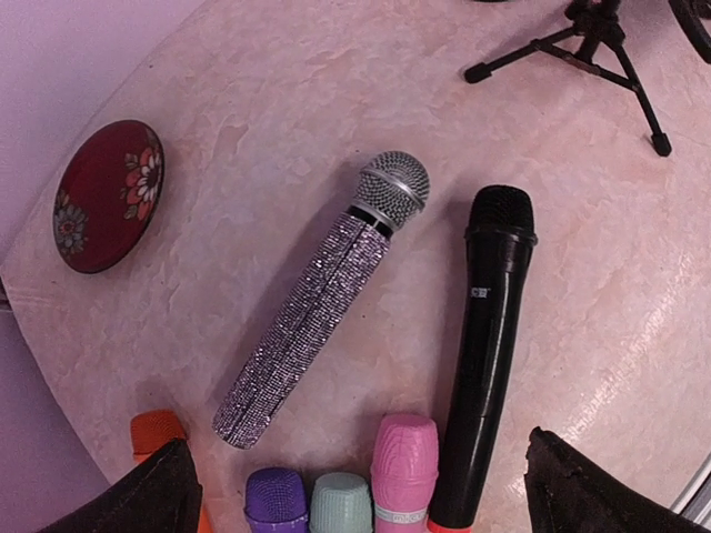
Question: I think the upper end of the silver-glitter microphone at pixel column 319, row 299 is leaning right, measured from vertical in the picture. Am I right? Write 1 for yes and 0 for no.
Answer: 1

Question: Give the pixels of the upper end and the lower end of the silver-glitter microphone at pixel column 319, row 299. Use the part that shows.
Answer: column 414, row 158 and column 226, row 441

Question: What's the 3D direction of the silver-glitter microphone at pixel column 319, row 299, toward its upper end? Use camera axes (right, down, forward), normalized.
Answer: (0.56, -0.83, 0.00)

